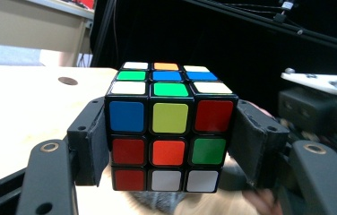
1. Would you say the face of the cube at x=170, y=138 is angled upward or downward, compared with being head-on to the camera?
Downward
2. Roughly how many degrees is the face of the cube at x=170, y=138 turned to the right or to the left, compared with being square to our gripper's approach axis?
To the left by 1°
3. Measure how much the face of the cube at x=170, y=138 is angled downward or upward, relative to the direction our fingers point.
Downward by 3°
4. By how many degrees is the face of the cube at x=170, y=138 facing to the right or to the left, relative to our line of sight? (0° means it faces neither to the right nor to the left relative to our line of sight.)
To the right by 6°
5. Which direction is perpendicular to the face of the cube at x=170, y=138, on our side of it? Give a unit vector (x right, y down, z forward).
[0.08, 0.36, -0.93]
